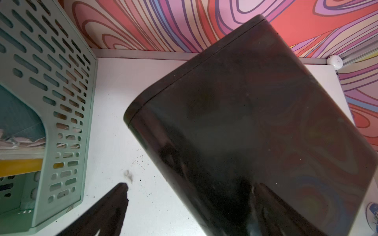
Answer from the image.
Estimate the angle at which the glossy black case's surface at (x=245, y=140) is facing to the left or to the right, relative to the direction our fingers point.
To the right by 14°.

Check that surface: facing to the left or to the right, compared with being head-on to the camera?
To the right.

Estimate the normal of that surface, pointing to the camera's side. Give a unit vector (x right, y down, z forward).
(0.18, -0.20, -0.96)

